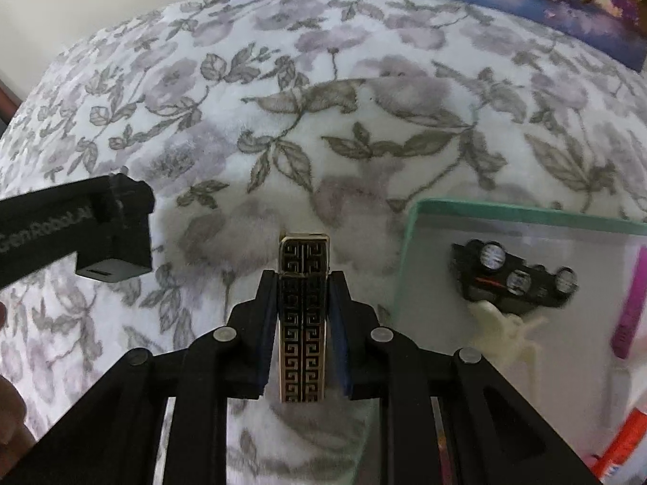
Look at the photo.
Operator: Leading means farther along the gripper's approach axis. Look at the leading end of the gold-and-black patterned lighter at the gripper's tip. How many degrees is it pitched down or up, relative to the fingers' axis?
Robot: 75° up.
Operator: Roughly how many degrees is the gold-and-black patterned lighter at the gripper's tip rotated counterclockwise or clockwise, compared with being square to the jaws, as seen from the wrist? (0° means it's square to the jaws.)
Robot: 0°.
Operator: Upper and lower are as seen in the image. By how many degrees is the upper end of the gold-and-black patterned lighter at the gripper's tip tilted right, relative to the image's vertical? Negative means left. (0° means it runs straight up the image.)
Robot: 0
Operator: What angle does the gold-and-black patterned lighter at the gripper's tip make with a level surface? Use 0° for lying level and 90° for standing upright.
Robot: 24°.
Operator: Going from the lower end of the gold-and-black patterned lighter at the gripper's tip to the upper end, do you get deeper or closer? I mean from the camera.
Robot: Closer.
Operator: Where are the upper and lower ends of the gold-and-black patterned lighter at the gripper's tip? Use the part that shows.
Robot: x=302, y=234 and x=302, y=402
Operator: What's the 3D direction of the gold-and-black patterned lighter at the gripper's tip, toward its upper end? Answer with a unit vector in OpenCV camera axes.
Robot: [0.00, -0.99, -0.14]
